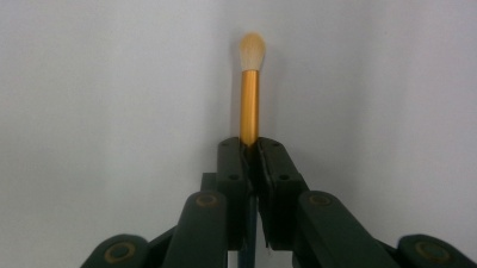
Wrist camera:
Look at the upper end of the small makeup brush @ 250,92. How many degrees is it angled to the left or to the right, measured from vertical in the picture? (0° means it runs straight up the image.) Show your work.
Ends: upper 252,32; lower 247,148
Result: right by 3 degrees

